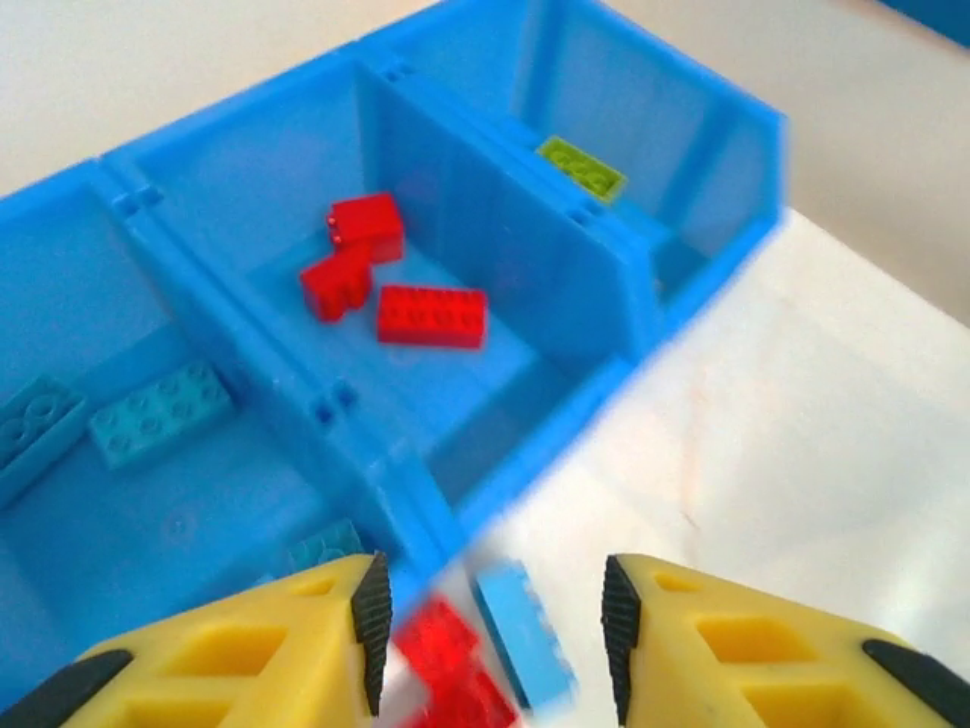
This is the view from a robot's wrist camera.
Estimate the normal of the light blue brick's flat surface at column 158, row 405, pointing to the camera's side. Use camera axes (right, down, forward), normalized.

x=0.14, y=-0.47, z=-0.87

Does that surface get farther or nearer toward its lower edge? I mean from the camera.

nearer

